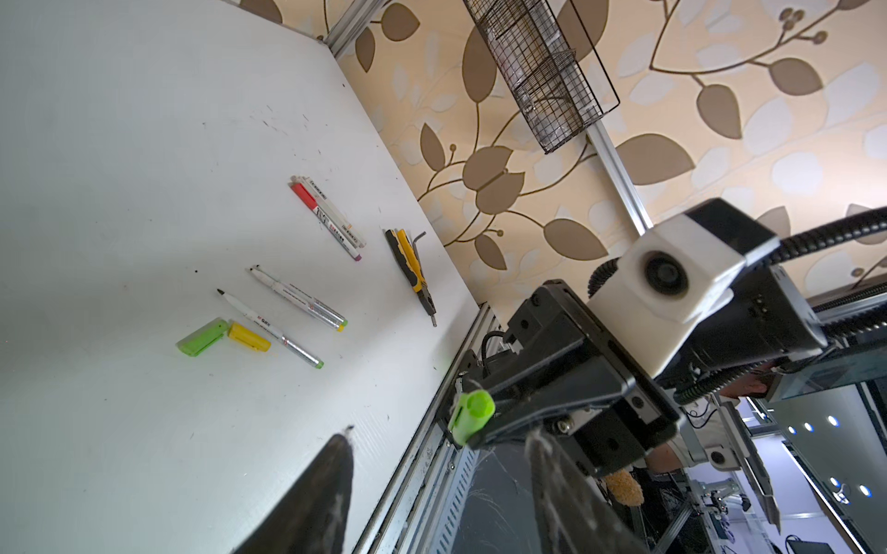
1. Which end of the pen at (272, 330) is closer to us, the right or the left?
the left end
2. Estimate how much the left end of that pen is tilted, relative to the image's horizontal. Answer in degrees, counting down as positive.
-37
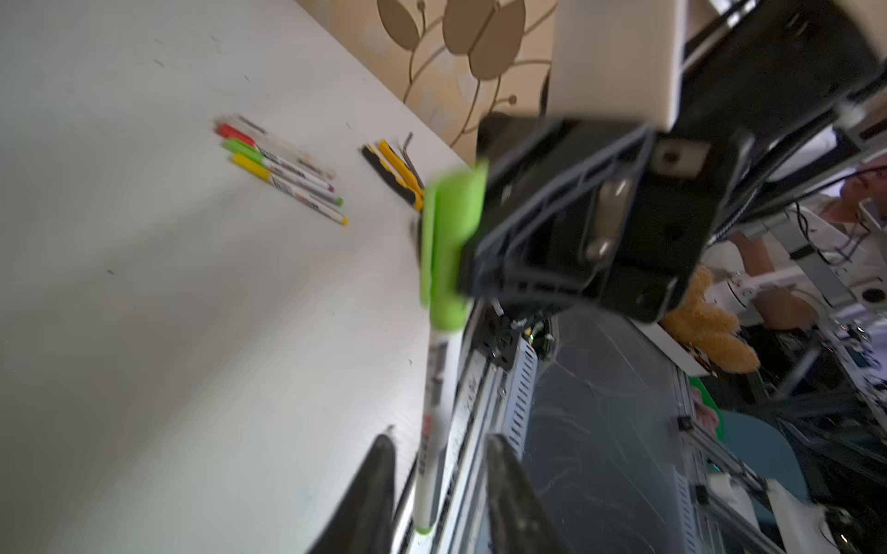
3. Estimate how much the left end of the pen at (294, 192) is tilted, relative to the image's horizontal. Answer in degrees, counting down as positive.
-30
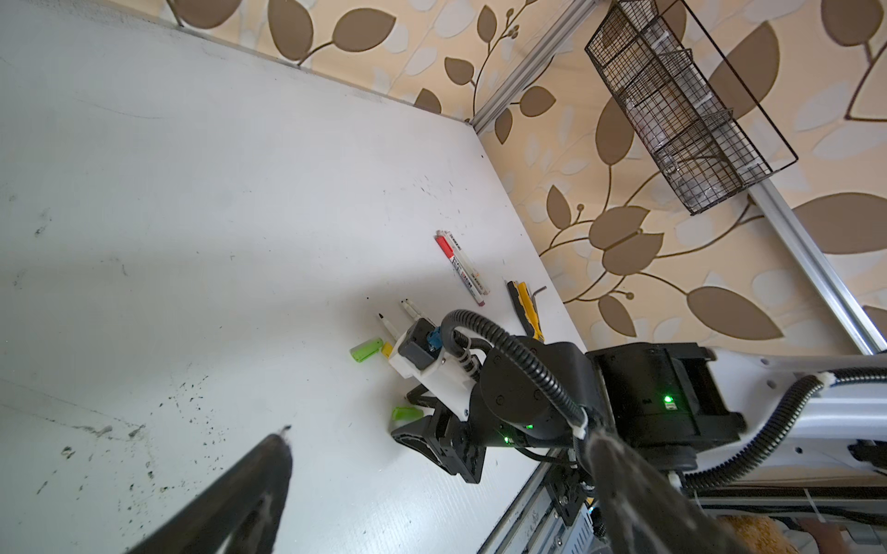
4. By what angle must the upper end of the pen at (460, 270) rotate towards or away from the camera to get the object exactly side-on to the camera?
0 deg
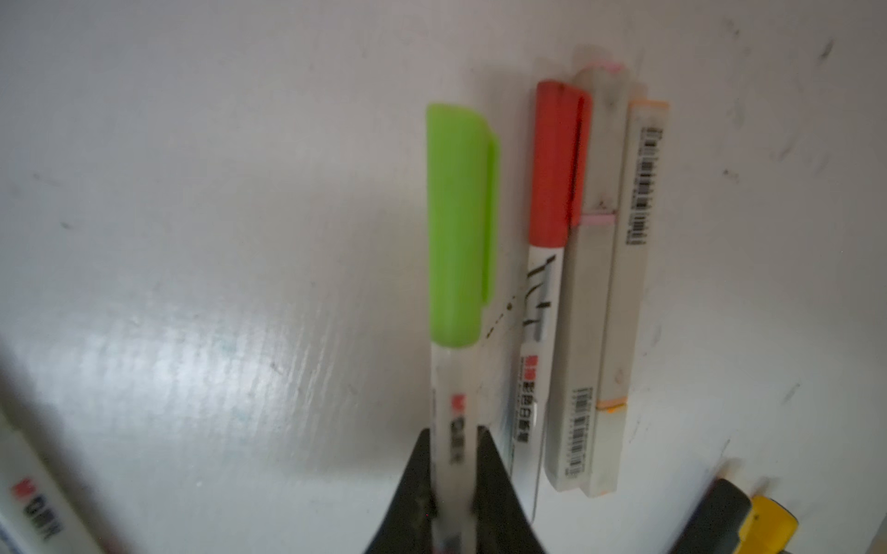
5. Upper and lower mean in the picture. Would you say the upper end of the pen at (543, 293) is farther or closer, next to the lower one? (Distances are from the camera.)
closer
